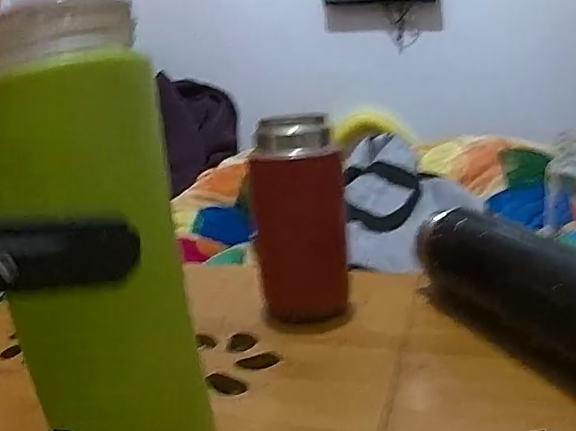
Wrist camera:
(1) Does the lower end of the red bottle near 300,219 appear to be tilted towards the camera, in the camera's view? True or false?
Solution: False.
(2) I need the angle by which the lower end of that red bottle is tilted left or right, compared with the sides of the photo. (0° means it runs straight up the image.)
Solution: Right by 4°.
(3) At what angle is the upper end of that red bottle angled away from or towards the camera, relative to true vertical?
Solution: Away by 1°.
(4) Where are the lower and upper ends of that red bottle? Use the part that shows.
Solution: 308,324 and 293,115
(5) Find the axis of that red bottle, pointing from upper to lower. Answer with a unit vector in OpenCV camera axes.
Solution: x=0.08, y=0.97, z=0.23
